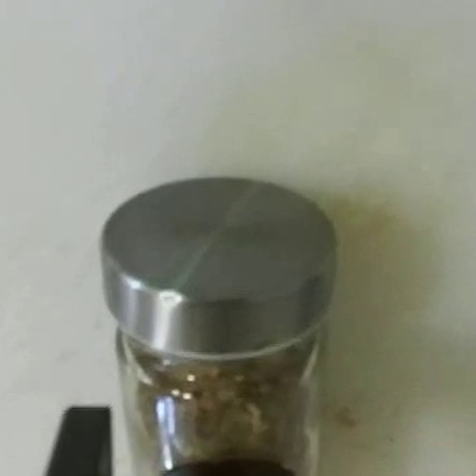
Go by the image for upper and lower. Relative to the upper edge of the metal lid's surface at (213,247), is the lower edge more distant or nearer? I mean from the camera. Nearer
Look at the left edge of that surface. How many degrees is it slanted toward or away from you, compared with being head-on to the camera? 0°
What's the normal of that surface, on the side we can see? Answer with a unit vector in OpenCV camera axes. x=0.01, y=-0.85, z=-0.52
